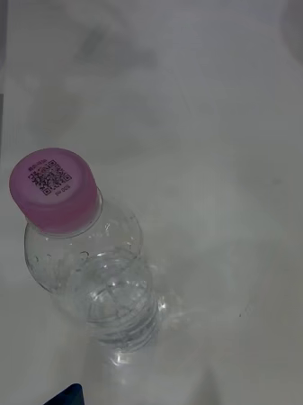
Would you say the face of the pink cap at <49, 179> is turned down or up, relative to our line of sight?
Up
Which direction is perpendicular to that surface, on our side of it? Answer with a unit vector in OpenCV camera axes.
(-0.03, -0.56, -0.83)
